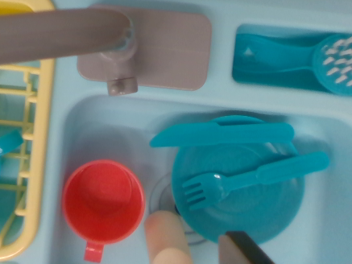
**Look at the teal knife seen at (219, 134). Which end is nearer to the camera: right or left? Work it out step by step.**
Ends: right (293, 133); left (149, 136)
Axis, left to right (right, down, forward): (0.99, -0.04, 0.12)
Result: the left end

